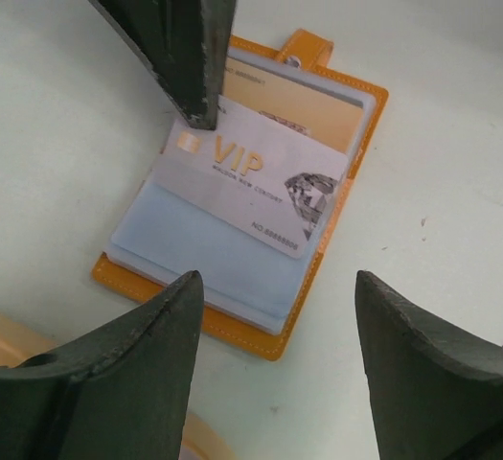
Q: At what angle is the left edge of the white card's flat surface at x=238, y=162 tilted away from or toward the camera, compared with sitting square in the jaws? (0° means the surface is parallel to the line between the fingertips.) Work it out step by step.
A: Normal (right, down, forward): [-0.24, -0.04, -0.97]
Line between the fingertips: [1.00, -0.01, -0.08]
Result: 9° away.
